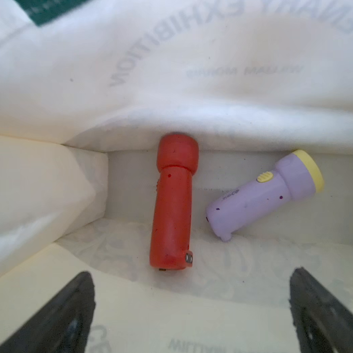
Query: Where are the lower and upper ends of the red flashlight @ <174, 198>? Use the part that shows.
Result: <168, 270> and <179, 133>
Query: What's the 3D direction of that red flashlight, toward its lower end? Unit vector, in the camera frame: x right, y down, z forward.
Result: (-0.08, 0.96, -0.28)
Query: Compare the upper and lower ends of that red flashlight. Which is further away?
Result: upper
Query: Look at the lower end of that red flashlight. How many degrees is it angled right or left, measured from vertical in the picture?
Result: left by 5°
